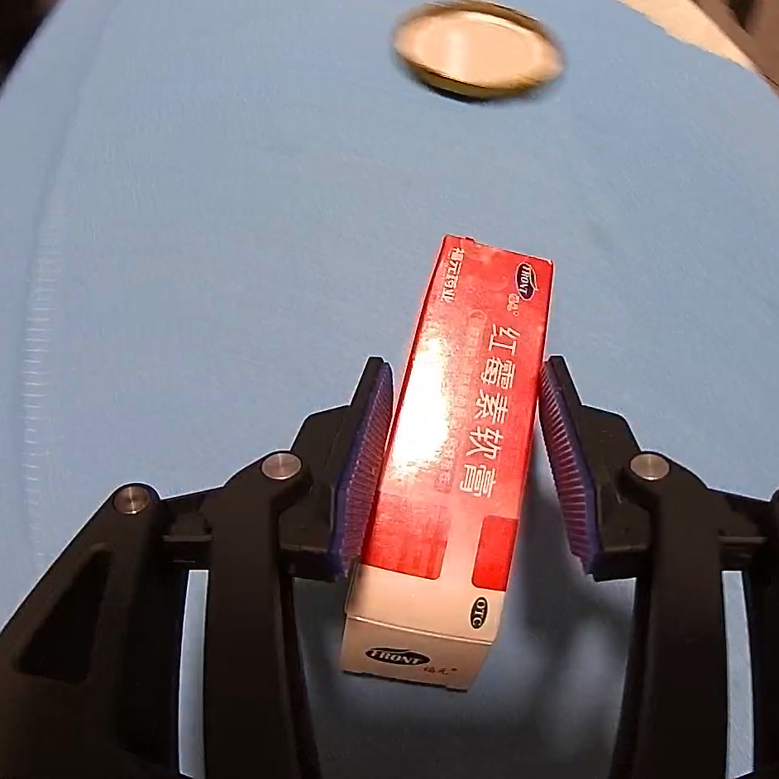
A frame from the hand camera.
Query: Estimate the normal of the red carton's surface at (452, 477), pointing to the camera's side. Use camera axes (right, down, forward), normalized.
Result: [-0.01, -0.40, -0.92]
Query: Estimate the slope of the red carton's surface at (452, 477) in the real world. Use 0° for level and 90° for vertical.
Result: 5 degrees
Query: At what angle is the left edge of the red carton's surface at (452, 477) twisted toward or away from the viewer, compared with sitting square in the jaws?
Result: Toward by 6 degrees
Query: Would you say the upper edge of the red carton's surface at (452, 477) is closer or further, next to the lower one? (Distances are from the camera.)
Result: Further
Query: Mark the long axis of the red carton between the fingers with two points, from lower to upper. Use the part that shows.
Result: (412, 685) and (495, 243)
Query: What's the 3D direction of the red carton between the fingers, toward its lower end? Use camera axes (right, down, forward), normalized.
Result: [-0.24, 0.89, -0.38]
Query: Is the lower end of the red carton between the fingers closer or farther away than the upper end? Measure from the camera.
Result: Closer
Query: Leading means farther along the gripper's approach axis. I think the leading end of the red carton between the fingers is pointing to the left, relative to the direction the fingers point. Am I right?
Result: No
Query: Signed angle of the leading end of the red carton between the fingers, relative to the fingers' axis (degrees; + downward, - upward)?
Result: -34
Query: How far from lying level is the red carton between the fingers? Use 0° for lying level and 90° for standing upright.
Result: 5 degrees
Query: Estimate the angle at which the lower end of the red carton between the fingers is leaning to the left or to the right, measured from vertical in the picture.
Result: Left by 11 degrees
